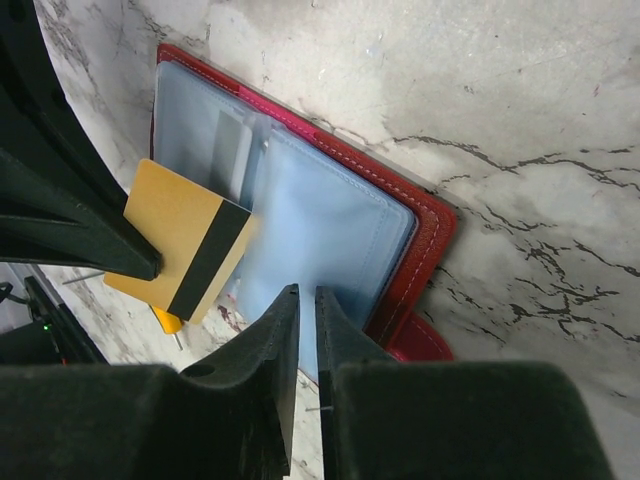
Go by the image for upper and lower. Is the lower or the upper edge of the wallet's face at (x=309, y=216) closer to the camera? upper
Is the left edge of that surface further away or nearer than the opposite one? further away
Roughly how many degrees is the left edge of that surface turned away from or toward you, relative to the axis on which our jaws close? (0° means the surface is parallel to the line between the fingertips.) away by 39°
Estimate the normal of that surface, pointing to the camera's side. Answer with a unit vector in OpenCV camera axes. x=-0.64, y=0.26, z=-0.72
